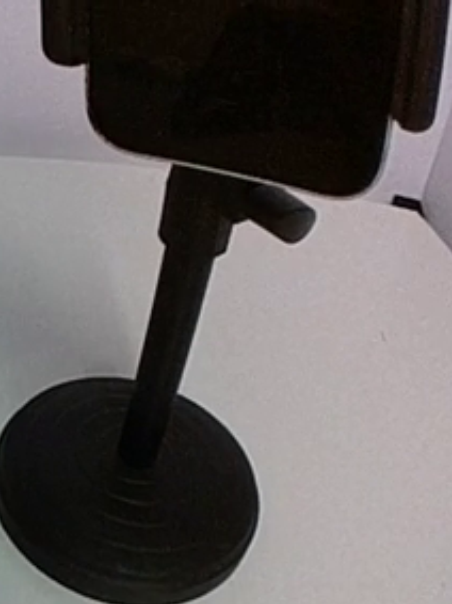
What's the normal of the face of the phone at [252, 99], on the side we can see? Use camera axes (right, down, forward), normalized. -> [-0.17, 0.44, -0.88]
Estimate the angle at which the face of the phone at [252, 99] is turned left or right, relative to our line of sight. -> left by 6 degrees
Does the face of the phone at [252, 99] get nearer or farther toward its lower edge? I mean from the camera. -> farther
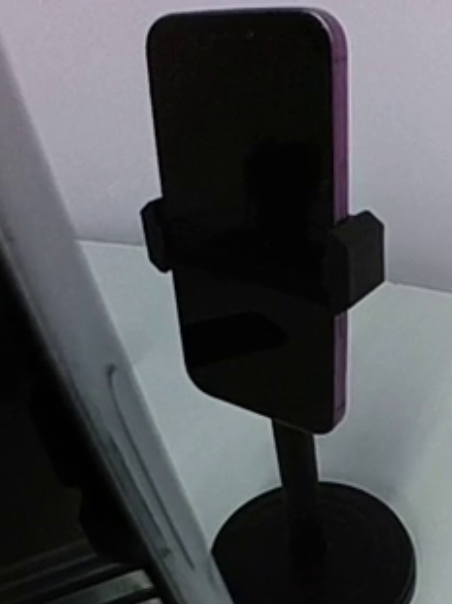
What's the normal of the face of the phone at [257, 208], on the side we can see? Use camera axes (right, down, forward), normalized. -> [-0.63, 0.40, -0.67]
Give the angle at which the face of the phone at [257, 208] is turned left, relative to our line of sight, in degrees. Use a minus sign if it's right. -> 39
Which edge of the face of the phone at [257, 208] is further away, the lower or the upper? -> lower
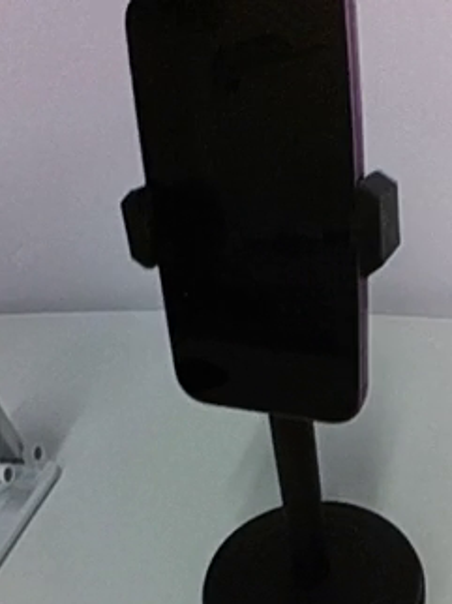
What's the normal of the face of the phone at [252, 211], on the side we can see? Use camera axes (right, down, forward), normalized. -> [-0.45, 0.37, -0.81]
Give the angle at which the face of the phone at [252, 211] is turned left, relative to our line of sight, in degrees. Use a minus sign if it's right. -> 26
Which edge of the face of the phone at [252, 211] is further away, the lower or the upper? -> lower
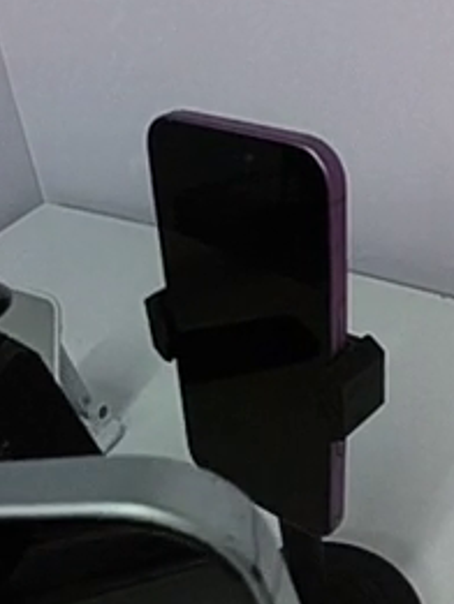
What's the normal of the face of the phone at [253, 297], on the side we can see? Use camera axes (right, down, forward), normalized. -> [-0.68, 0.42, -0.60]
